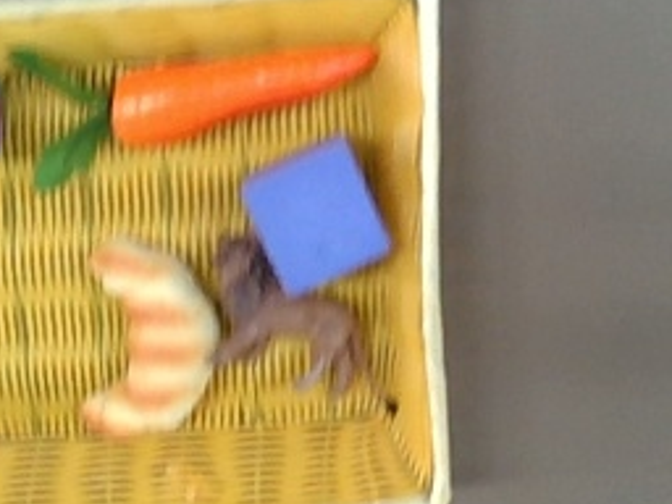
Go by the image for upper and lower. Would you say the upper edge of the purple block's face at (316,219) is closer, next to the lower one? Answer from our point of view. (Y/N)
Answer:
Y
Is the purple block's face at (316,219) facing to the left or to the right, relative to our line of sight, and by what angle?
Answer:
Left by 6°.
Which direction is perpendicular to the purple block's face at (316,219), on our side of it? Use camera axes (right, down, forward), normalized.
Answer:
x=-0.09, y=0.19, z=-0.98
